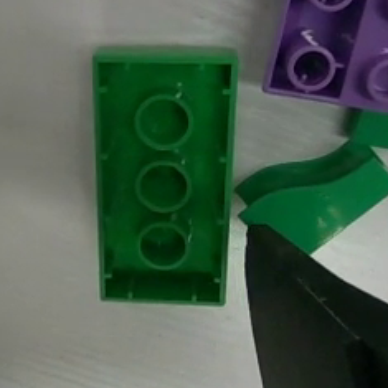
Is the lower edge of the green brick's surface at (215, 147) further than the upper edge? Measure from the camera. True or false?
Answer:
True
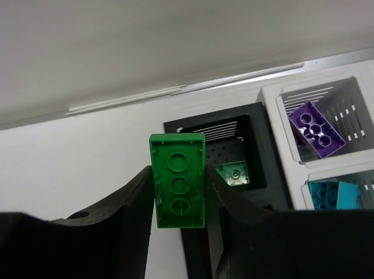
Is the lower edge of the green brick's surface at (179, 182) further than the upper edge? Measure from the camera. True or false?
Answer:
True
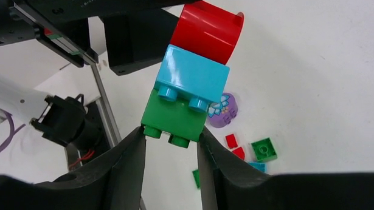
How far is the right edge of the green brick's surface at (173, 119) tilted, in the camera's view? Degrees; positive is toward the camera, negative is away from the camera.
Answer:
-4
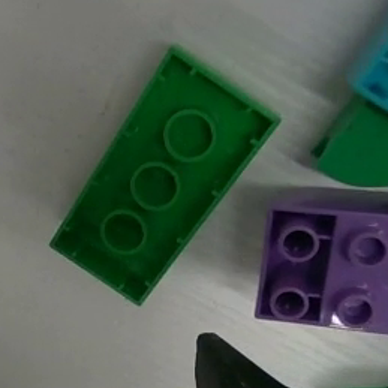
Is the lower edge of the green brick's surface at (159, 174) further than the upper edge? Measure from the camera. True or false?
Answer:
True
